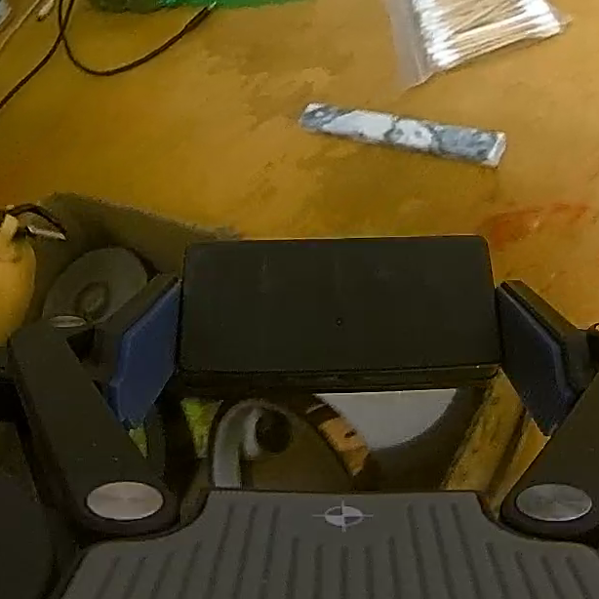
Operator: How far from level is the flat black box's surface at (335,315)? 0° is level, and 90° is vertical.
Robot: 18°.
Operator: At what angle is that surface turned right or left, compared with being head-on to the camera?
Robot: Left by 2°.
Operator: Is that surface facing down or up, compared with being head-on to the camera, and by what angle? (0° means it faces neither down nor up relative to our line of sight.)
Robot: Up by 30°.
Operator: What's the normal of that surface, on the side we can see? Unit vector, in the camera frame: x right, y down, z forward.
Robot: [-0.07, -0.52, -0.85]
